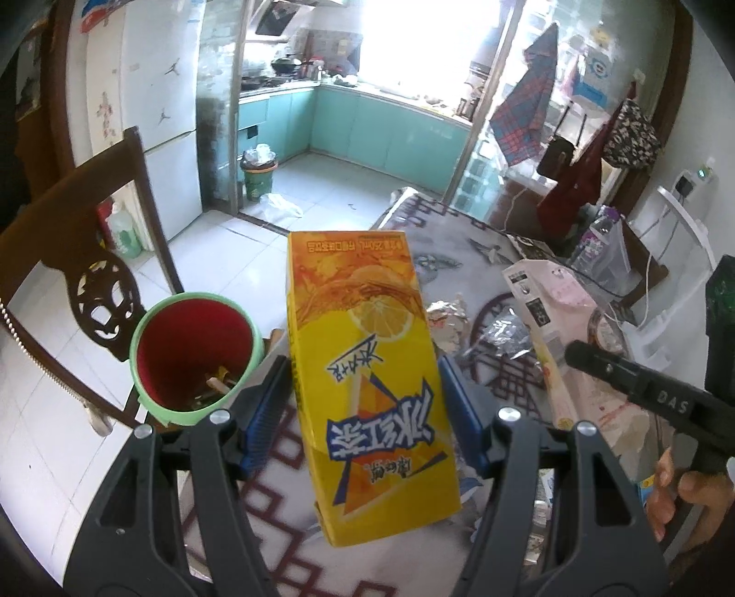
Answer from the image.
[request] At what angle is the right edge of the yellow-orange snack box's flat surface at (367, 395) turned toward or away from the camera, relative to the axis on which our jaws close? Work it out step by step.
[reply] Normal (right, down, forward): (0.23, -0.40, -0.89)
Line between the fingertips: (1.00, 0.01, 0.02)
Result: 12° away from the camera
